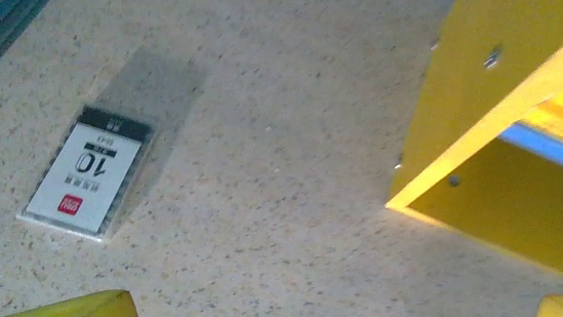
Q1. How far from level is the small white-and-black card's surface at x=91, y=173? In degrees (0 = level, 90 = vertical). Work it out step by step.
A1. Normal (right, down, forward): x=0.08, y=-0.38, z=-0.92
Up: x=0.08, y=-0.39, z=-0.92
Result: 0 degrees

